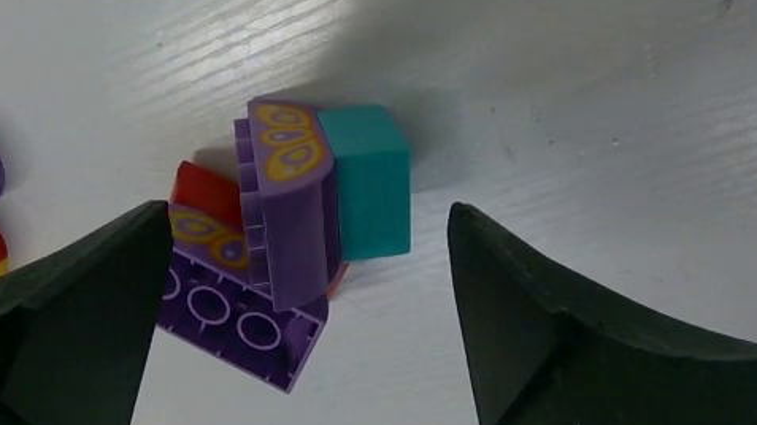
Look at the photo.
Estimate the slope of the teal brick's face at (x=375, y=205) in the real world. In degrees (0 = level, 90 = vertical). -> 27°.
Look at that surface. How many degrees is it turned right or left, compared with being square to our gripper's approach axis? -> 14° right.
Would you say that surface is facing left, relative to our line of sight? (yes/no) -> No.
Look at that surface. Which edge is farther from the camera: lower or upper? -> The lower edge.
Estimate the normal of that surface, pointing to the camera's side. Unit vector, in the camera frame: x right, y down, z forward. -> (0.26, 0.45, -0.85)
